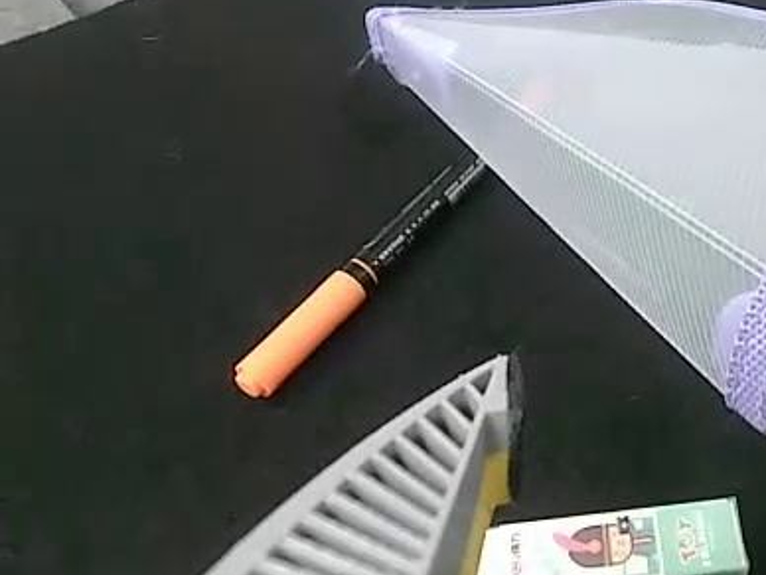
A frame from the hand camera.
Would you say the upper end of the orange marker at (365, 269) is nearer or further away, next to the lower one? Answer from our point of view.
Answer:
Further away.
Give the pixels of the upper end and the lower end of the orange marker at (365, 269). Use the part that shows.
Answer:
(476, 157) and (244, 392)
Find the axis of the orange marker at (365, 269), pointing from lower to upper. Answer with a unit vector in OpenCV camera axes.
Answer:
[0.60, -0.65, 0.47]
